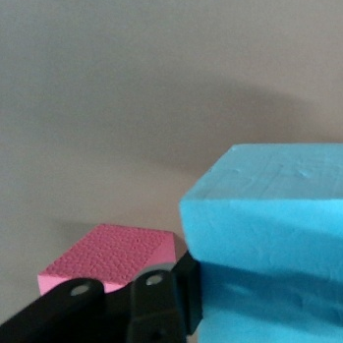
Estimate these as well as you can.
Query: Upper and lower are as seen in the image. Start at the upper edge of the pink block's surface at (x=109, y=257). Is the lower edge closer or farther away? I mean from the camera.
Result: closer
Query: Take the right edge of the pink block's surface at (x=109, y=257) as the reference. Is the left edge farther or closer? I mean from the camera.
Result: farther
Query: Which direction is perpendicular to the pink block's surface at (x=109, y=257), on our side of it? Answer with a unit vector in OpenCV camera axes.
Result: x=-0.09, y=-0.91, z=-0.41
